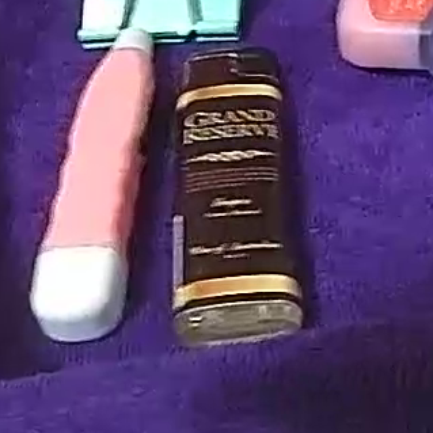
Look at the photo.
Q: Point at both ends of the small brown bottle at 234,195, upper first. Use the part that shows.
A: 234,48 and 238,344
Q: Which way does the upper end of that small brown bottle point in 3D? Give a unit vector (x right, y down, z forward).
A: [-0.01, -0.74, 0.68]
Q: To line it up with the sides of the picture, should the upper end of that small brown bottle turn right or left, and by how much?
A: turn it right by 1 degree
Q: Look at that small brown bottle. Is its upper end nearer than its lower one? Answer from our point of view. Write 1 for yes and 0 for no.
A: 0
